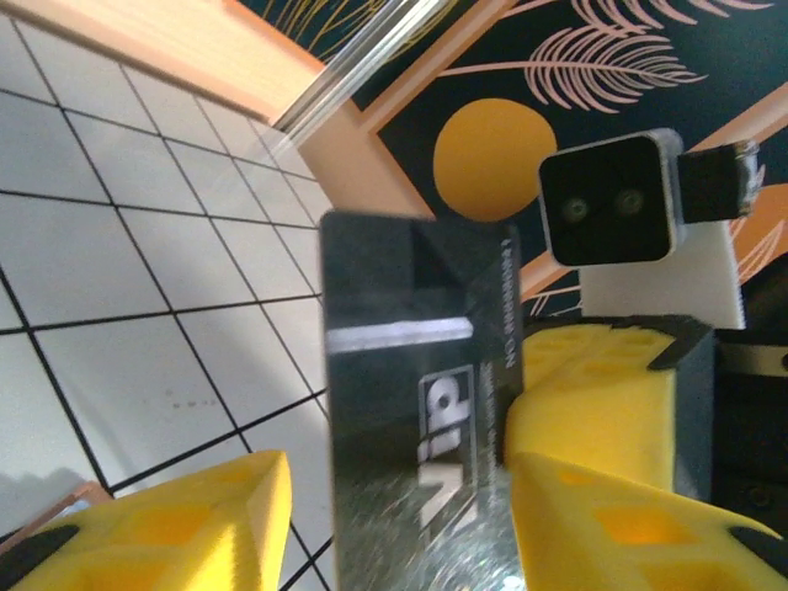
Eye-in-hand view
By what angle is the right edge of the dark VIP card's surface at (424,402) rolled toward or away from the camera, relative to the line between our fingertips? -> 42° away.
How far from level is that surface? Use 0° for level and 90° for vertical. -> 41°.
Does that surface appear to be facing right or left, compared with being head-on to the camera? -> Right.
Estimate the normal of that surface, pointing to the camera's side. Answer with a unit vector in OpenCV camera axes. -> [0.66, 0.01, -0.75]
